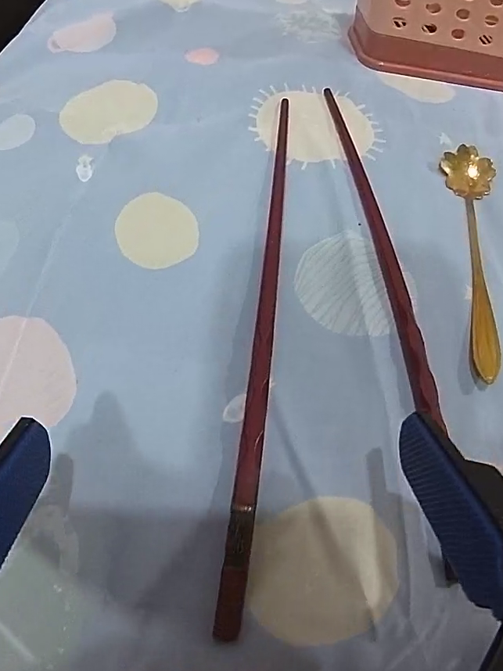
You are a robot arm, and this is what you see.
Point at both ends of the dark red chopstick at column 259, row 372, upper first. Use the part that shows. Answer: column 285, row 98 and column 223, row 641
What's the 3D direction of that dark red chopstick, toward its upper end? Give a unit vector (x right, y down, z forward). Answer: x=0.11, y=-0.87, z=0.49
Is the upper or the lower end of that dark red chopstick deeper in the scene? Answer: Upper
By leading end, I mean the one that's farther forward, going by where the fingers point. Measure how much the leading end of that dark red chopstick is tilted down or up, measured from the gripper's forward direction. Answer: Up by 40°
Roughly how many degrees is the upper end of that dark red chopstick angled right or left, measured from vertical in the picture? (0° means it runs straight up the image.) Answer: Right by 6°
